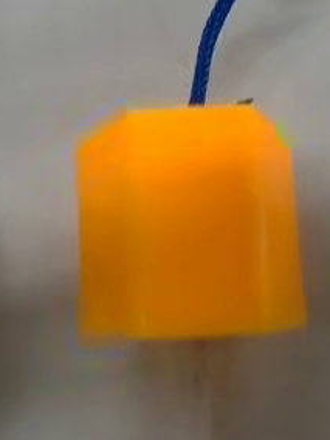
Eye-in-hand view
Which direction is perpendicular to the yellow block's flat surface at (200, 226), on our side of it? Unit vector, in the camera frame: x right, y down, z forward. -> [0.06, -0.14, -0.99]
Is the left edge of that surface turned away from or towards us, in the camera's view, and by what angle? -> towards us by 7°
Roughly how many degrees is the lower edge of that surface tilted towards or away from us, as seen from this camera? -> towards us by 7°
